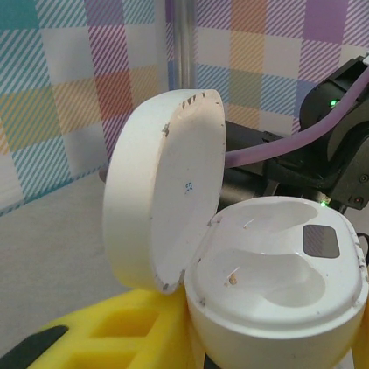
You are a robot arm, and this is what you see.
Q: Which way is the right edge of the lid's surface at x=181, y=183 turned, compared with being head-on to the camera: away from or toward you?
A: Away.
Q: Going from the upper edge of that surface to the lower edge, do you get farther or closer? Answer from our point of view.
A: Farther.
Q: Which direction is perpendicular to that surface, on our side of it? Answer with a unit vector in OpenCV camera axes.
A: x=0.93, y=0.08, z=-0.37
